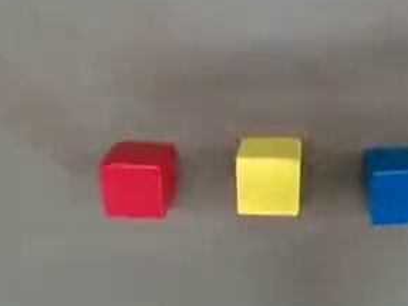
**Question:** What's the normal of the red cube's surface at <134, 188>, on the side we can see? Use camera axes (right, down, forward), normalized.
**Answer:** (-0.18, 0.39, -0.90)

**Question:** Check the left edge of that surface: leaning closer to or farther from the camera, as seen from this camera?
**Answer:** farther

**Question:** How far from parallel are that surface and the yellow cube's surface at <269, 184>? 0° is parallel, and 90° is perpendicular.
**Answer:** 2°

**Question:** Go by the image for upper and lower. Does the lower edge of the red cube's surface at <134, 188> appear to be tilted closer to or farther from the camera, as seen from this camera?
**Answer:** farther

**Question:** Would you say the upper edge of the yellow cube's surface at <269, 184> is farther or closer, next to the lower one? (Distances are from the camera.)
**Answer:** closer

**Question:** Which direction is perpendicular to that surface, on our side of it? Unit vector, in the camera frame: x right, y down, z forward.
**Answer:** (-0.19, 0.36, -0.91)

